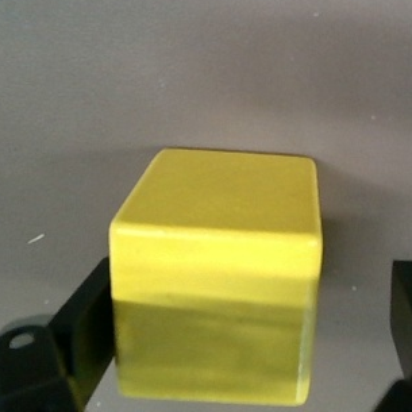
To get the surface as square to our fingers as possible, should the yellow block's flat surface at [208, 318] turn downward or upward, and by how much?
turn it 8 degrees up

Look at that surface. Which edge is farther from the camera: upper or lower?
lower

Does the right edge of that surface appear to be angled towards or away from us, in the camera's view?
towards

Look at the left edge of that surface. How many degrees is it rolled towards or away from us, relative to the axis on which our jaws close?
1 degree away

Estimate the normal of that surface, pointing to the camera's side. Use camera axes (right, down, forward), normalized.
[-0.17, 0.45, -0.88]

